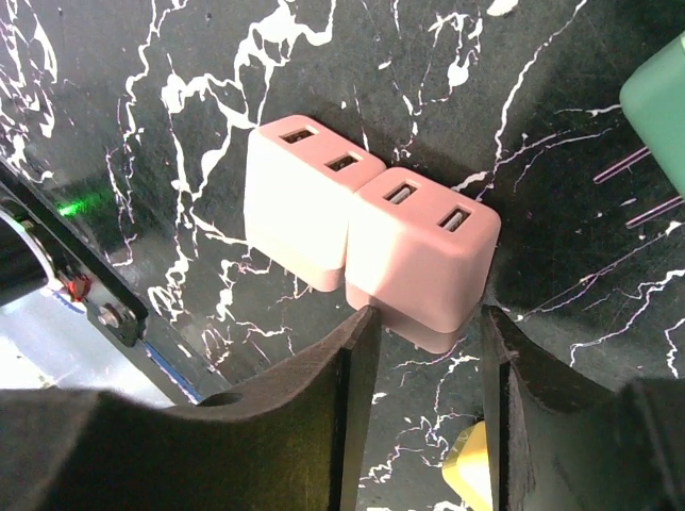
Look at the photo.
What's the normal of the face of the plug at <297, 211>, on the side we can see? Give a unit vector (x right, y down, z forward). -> (-0.58, 0.40, -0.71)
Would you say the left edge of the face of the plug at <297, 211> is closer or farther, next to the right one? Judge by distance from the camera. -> farther
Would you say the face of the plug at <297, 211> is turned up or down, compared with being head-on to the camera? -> down
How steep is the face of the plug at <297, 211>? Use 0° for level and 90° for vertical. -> 9 degrees
